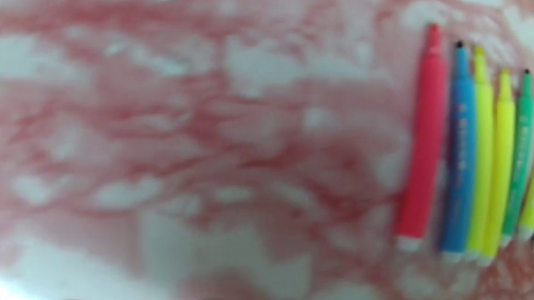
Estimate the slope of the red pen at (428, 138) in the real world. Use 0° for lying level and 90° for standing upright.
1 deg
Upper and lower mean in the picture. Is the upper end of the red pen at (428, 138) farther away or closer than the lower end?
Farther away
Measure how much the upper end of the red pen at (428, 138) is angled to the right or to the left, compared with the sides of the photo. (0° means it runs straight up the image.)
Right by 7 deg
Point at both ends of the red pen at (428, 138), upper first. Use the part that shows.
(434, 24) and (405, 250)
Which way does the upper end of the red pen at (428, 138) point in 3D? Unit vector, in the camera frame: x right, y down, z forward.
x=0.23, y=-0.97, z=0.12
